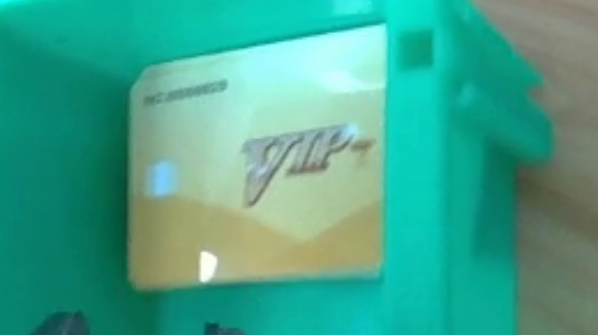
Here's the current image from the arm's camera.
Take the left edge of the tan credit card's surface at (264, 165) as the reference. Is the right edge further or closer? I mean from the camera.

closer

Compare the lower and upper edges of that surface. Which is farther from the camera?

upper

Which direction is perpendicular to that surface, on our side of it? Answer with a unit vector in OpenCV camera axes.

(-0.45, -0.14, -0.88)

